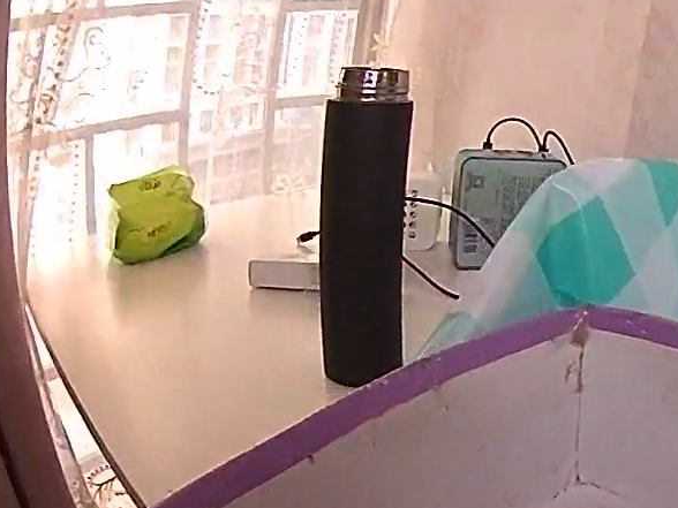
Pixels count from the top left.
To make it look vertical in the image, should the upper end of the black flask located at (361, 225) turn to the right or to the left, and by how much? Turn it 3 degrees left.
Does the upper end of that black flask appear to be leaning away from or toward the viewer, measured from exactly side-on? Toward.
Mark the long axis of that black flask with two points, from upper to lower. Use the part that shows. (377, 66) and (362, 385)
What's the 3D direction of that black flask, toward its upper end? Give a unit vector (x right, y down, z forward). x=0.01, y=-0.97, z=-0.26
